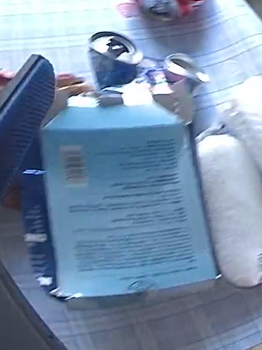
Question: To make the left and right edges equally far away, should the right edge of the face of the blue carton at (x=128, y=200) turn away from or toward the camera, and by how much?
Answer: turn it 6 degrees toward the camera

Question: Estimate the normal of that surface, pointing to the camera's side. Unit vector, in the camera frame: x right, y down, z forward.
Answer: [0.11, -0.06, -0.99]

